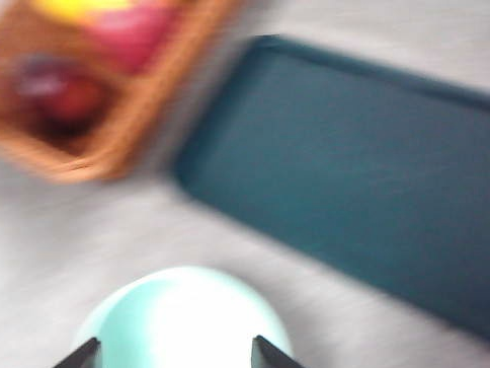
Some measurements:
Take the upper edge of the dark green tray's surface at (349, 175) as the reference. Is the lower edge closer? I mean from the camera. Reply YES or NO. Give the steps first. Normal (right, down, forward): [-0.14, -0.48, -0.87]
Result: YES
